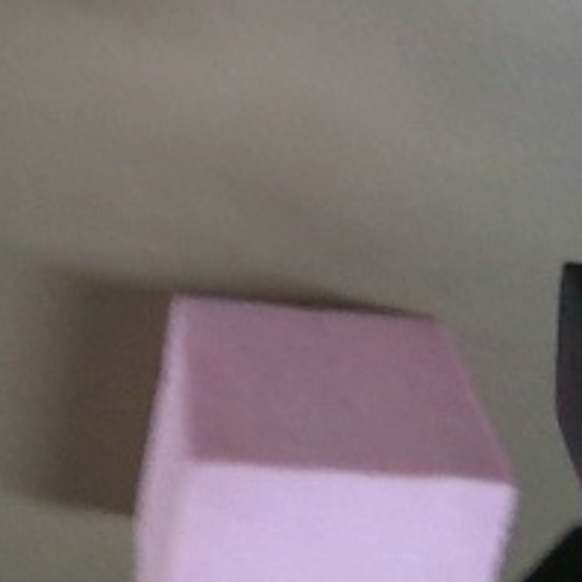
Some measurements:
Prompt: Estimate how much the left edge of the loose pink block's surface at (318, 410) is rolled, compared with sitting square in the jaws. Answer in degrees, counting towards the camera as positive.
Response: 11

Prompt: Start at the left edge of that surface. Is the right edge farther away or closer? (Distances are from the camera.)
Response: farther away

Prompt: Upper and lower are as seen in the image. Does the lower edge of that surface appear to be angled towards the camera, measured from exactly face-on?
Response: yes

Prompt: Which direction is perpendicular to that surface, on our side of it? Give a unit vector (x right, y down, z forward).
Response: [0.17, -0.87, -0.47]

